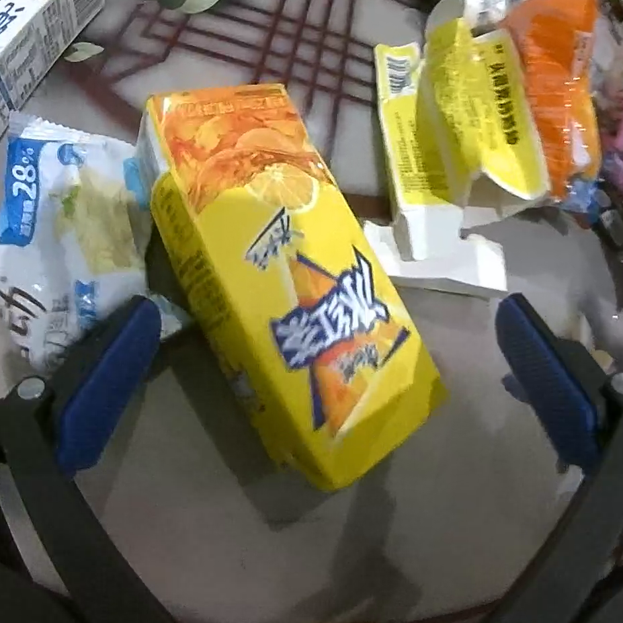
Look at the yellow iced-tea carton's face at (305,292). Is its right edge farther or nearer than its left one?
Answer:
farther
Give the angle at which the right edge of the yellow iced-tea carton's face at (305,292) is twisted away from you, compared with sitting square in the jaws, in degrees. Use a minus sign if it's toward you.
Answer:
28
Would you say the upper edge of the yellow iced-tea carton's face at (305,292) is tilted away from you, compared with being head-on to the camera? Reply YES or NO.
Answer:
YES
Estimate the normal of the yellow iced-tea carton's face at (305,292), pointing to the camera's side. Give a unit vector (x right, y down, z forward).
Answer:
(0.45, -0.28, -0.85)
